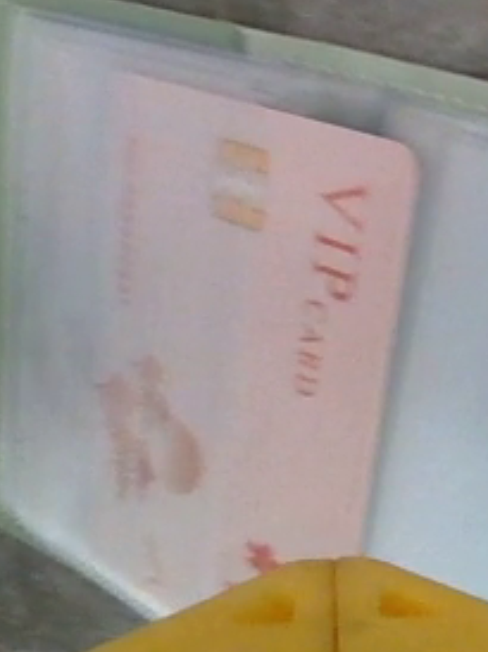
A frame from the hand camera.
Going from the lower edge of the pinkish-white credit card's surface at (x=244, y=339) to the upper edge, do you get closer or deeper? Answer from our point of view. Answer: closer
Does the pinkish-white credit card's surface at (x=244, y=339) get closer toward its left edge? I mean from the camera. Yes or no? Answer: no
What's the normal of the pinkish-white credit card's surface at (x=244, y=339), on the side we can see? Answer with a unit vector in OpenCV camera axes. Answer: (-0.64, 0.21, -0.74)
